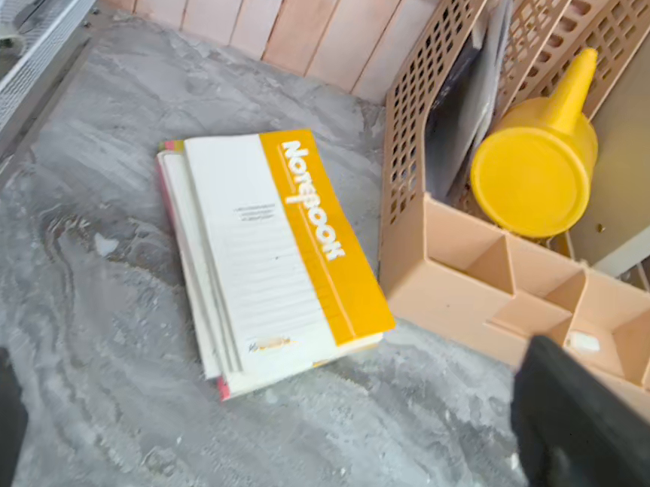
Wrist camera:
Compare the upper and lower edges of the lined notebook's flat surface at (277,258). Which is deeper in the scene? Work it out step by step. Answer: Normal (right, down, forward): x=0.36, y=-0.48, z=-0.80
Result: the upper edge
